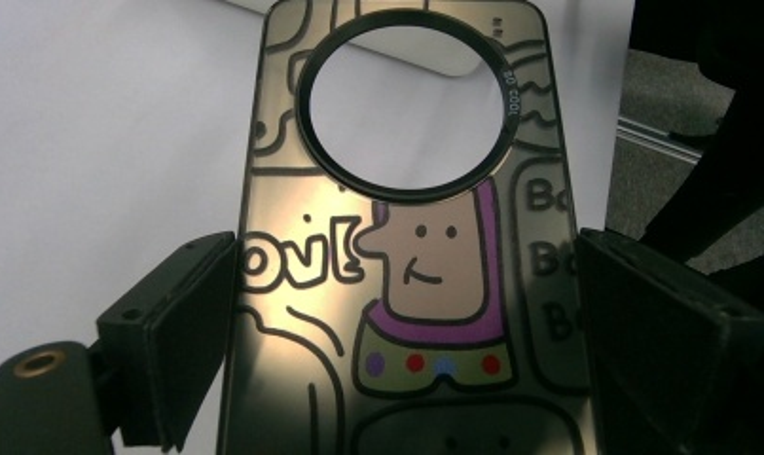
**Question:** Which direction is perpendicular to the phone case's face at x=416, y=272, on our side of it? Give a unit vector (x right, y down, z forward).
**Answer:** [0.03, -0.32, -0.95]

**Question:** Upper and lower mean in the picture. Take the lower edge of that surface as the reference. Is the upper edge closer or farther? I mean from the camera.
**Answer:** Farther

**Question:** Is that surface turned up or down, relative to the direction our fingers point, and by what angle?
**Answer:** Up by 36°

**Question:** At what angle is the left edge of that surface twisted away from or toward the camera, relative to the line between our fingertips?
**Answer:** Away from the camera by 1°

